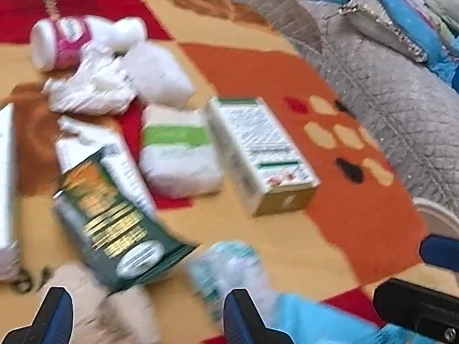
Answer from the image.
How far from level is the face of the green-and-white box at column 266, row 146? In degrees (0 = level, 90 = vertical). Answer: 0 deg
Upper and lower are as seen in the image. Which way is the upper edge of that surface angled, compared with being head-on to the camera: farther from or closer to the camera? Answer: farther from the camera
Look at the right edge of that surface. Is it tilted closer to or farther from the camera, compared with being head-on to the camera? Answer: farther from the camera
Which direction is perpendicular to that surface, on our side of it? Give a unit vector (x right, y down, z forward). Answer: x=0.31, y=-0.69, z=-0.66
